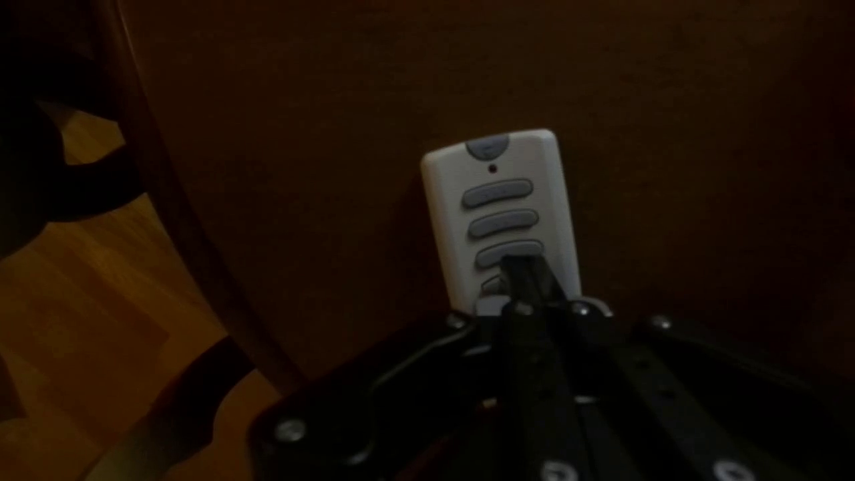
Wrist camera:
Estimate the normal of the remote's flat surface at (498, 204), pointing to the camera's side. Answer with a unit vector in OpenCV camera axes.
x=-0.01, y=0.06, z=-1.00
